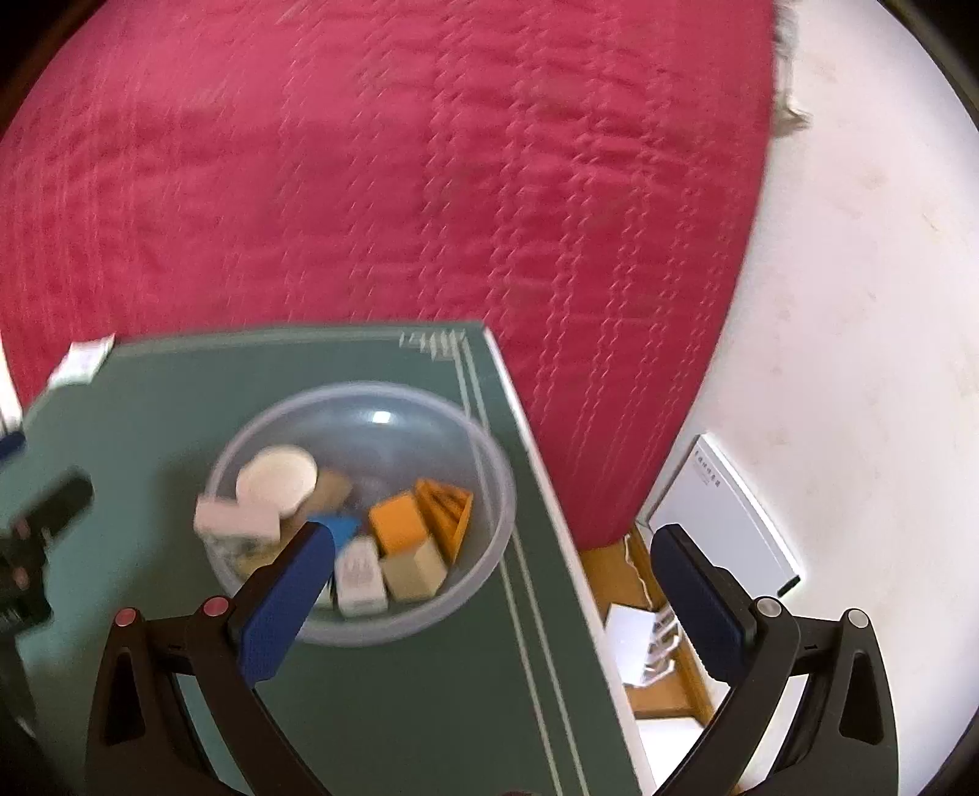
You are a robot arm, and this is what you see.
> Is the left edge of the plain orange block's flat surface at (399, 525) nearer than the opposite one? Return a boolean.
true
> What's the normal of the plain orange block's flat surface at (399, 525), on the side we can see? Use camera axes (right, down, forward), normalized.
x=0.45, y=-0.27, z=-0.85
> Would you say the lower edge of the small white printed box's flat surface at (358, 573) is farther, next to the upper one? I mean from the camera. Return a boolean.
false
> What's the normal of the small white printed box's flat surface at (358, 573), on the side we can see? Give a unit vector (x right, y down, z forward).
x=0.19, y=-0.75, z=-0.63
